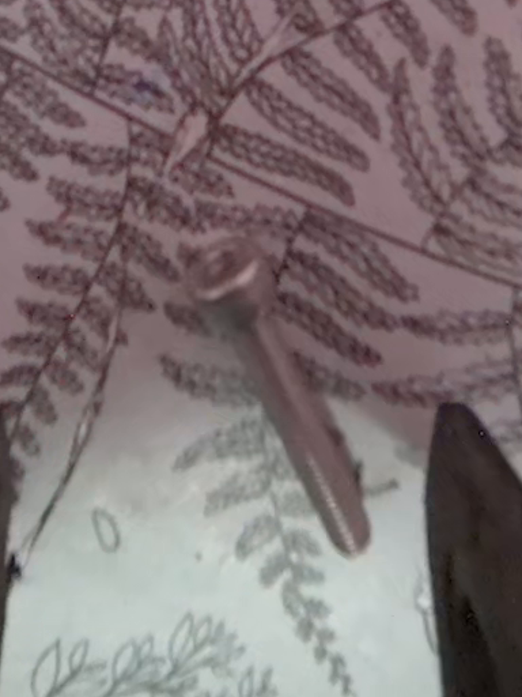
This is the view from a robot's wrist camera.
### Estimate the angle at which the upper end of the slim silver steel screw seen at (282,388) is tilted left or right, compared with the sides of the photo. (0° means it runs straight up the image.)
left by 27 degrees

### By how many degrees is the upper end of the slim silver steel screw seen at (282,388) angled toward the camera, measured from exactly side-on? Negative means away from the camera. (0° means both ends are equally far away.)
35

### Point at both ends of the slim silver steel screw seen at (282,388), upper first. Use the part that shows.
(209,245) and (365,549)

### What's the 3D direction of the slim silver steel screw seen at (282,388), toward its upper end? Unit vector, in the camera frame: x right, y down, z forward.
x=-0.43, y=-0.73, z=-0.53

